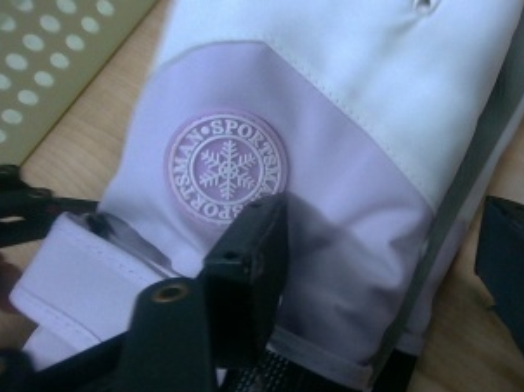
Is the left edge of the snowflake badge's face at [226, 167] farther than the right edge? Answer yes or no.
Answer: yes
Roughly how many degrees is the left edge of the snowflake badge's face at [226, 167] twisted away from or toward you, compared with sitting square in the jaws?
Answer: away from me by 1 deg
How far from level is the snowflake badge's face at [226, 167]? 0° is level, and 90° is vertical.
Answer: 34 deg
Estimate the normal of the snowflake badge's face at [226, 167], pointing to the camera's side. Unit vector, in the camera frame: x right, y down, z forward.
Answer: x=-0.23, y=0.06, z=-0.97
